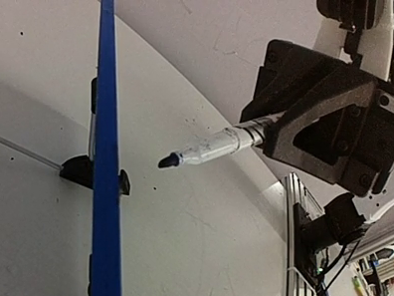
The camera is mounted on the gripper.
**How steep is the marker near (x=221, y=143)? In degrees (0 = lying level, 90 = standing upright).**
21°

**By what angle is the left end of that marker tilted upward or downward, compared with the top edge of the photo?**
22° down

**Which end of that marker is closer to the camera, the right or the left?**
left

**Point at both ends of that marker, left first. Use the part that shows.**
(x=159, y=168) and (x=283, y=118)

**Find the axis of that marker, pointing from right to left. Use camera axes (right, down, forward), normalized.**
(-0.70, 0.28, -0.66)

